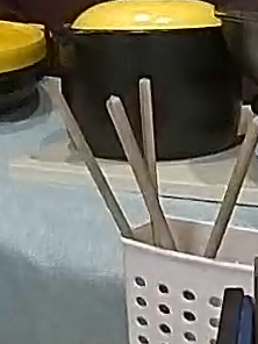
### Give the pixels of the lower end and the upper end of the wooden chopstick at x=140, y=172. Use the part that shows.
x=170, y=249 and x=111, y=94

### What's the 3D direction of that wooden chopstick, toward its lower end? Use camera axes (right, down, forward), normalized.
x=0.32, y=0.82, z=0.48

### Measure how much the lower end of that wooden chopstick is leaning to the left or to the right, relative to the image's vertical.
Right by 21°

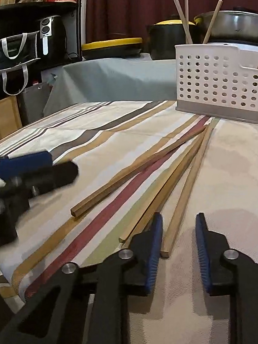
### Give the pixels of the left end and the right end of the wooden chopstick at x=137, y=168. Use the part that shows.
x=71, y=214 and x=206, y=125

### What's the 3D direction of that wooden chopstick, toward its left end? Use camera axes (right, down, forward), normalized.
x=-0.71, y=0.46, z=-0.53

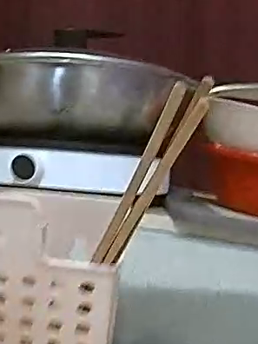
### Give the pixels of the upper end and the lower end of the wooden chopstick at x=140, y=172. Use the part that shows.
x=183, y=82 and x=95, y=263

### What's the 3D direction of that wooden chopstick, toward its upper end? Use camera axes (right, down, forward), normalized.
x=0.39, y=-0.80, z=-0.46

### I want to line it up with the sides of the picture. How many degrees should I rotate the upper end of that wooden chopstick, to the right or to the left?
Turn it left by 26°

